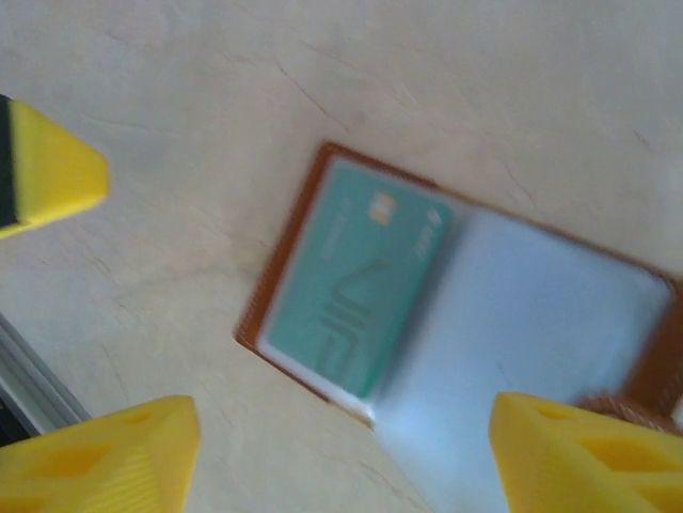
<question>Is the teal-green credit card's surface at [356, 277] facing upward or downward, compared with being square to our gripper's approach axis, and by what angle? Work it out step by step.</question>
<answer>Normal (right, down, forward): (-0.41, -0.06, -0.91)
Fingers: (-0.01, -0.44, 0.90)
Result: 30° upward.</answer>
